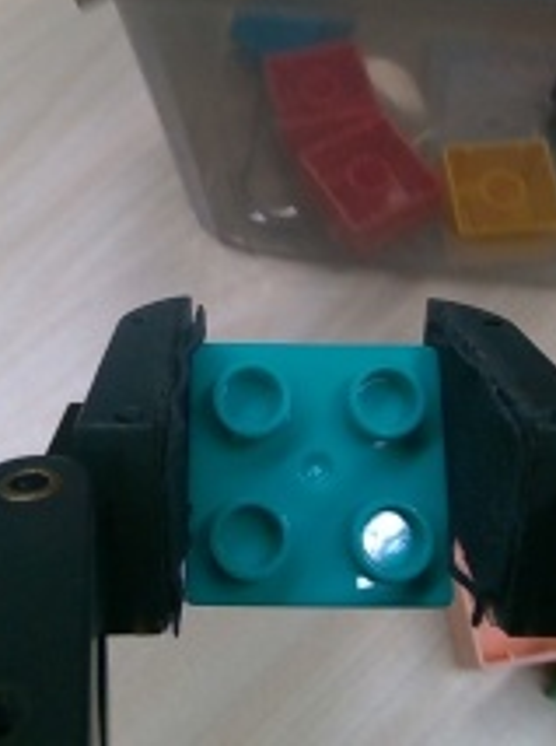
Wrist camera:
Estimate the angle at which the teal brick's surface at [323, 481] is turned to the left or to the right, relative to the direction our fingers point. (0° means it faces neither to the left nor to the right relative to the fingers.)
Right by 2 degrees
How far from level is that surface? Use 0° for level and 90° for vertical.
11 degrees
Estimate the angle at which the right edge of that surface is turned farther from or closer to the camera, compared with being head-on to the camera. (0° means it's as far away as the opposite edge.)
Farther by 8 degrees
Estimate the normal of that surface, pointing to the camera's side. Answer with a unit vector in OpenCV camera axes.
[0.07, -0.20, -0.98]
